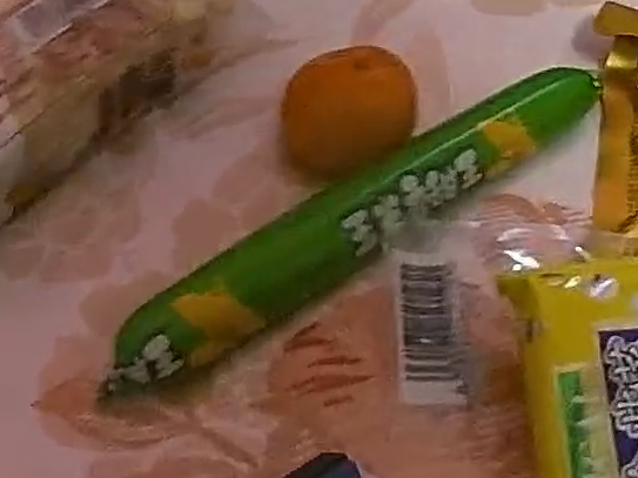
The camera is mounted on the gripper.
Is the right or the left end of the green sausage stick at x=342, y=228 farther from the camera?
The right end
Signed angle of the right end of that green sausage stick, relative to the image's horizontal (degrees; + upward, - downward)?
33
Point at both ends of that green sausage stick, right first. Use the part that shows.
x=595, y=75 and x=98, y=392
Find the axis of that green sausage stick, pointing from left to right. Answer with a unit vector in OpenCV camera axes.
(0.80, -0.50, 0.34)
